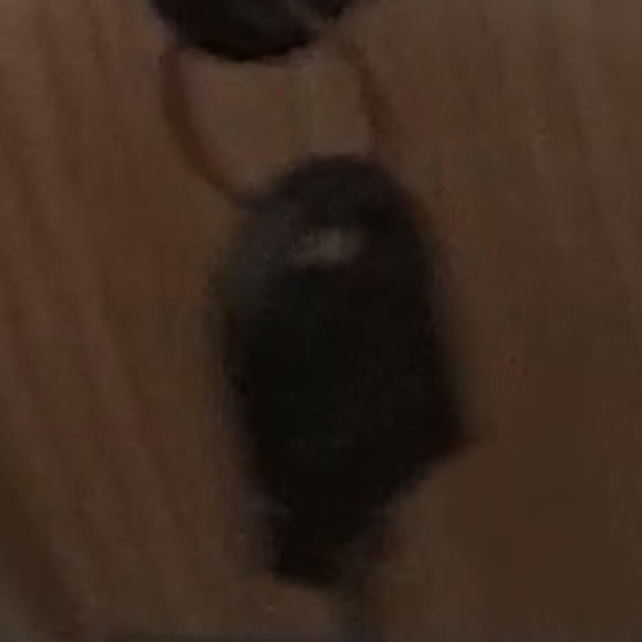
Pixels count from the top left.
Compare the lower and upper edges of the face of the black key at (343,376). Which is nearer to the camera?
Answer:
upper
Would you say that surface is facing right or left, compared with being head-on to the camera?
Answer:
right
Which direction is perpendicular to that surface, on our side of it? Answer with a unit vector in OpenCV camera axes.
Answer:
x=0.69, y=0.12, z=-0.71
